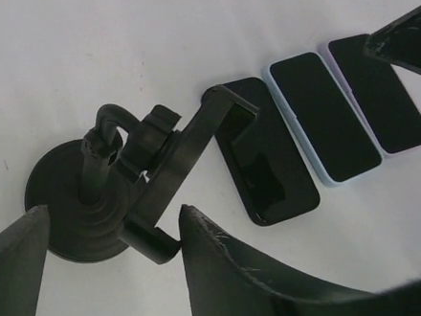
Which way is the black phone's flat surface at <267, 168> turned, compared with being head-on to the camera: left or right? Right.
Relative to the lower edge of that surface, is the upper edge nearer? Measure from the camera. No.
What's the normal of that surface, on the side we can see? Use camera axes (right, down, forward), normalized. x=0.34, y=-0.32, z=-0.88
